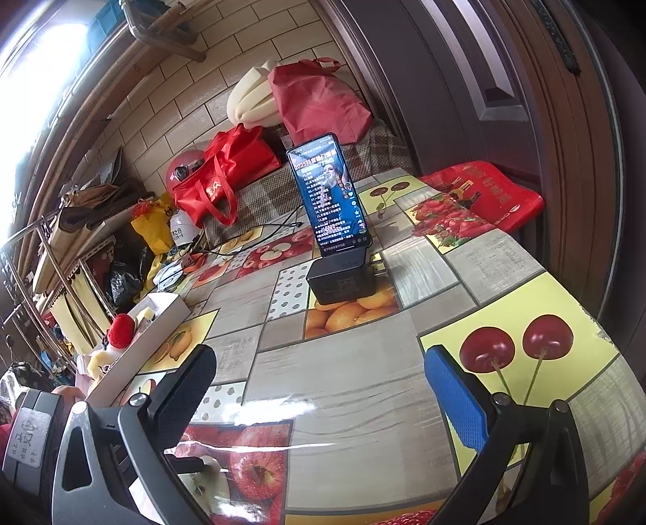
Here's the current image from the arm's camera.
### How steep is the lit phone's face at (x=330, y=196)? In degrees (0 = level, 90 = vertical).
72°.

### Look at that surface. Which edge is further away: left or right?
Left.

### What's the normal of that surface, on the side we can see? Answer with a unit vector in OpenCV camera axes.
x=-0.30, y=0.27, z=-0.91

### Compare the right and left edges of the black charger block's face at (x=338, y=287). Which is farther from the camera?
Left.

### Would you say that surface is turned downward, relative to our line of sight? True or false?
True.

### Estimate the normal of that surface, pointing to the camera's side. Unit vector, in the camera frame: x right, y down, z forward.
x=-0.24, y=0.49, z=-0.84

